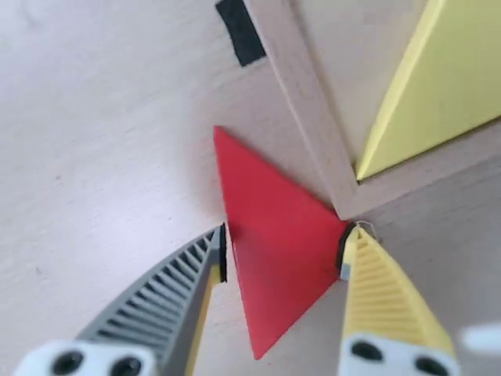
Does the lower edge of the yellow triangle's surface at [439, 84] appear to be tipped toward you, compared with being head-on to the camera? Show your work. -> Normal (right, down, forward): [0.01, 0.42, -0.91]
Result: No
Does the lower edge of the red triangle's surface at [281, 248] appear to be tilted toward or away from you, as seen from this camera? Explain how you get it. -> Normal (right, down, forward): [0.09, 0.36, -0.93]
Result: Away
